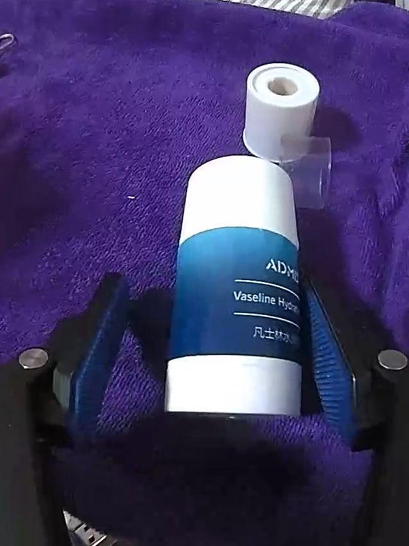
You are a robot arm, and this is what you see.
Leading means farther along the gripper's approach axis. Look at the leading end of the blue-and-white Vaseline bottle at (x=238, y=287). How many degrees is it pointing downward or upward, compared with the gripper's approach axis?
38° up
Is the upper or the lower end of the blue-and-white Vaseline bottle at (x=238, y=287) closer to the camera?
lower
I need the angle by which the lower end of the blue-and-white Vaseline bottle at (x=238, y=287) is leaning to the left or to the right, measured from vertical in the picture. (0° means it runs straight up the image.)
4° left
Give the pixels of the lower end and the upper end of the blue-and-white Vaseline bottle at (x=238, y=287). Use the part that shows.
(x=228, y=416) and (x=247, y=156)
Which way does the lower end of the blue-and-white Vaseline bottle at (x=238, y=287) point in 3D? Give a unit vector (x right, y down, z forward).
[-0.10, 0.91, -0.40]
